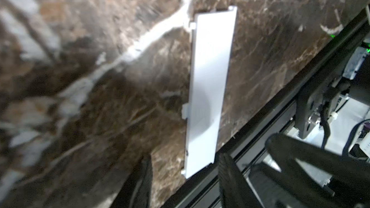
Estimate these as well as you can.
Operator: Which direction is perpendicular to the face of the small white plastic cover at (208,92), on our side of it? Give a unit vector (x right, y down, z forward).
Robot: x=0.55, y=0.52, z=-0.66
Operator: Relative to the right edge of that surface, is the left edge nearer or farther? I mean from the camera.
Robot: nearer
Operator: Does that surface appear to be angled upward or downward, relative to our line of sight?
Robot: down
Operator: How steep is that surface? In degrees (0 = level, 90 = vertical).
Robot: 0°
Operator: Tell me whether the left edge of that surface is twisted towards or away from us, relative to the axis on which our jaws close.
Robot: towards
